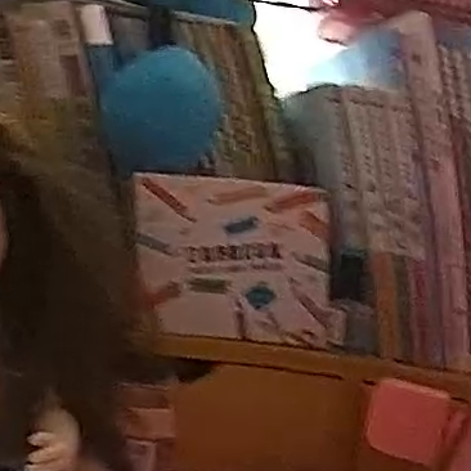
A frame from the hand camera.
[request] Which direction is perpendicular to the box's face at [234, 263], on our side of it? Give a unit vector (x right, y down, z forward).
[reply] (0.17, -0.04, -0.98)
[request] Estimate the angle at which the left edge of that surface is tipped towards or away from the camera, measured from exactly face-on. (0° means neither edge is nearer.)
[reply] 10° towards the camera.
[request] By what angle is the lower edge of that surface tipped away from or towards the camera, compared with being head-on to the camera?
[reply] 1° towards the camera.
